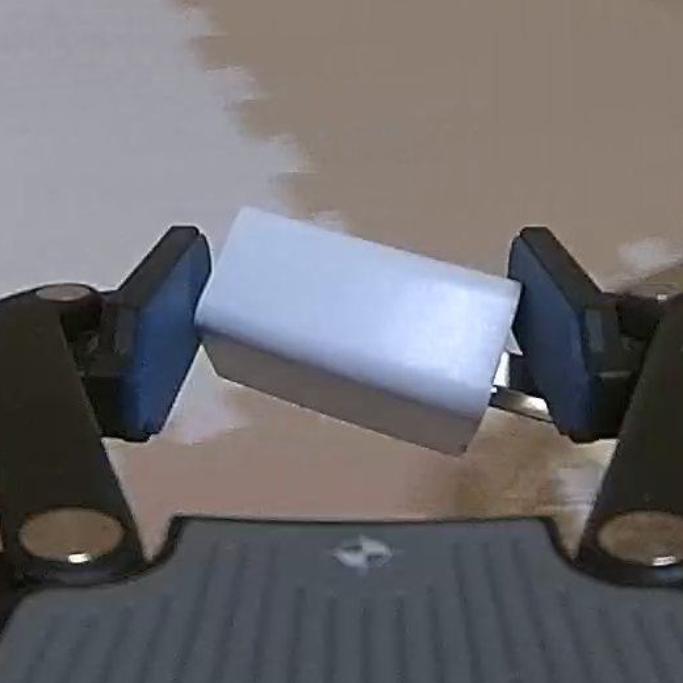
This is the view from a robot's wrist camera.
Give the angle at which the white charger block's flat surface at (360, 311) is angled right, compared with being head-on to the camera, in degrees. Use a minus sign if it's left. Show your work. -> Normal (right, down, forward): x=-0.10, y=-0.44, z=-0.89
Result: -6
